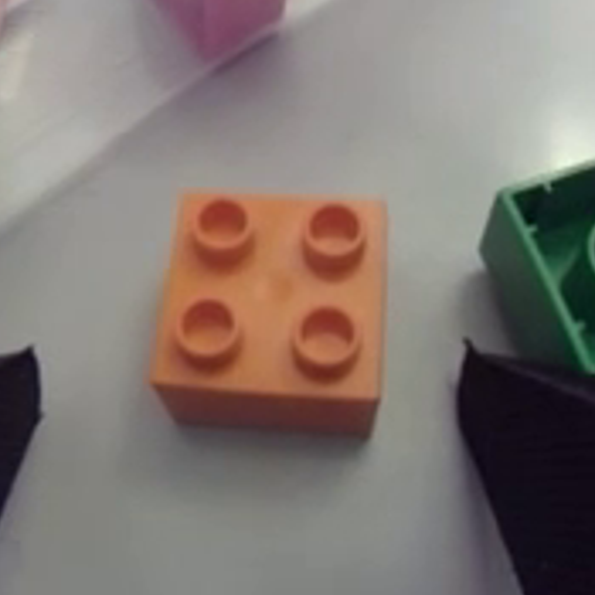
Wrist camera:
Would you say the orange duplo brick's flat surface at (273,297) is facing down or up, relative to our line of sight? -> Up
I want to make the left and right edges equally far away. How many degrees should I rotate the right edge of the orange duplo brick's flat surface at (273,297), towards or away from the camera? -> Turn it 2 deg away from the camera
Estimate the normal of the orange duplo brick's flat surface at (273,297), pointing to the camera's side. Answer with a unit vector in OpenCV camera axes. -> [-0.01, -0.40, -0.91]
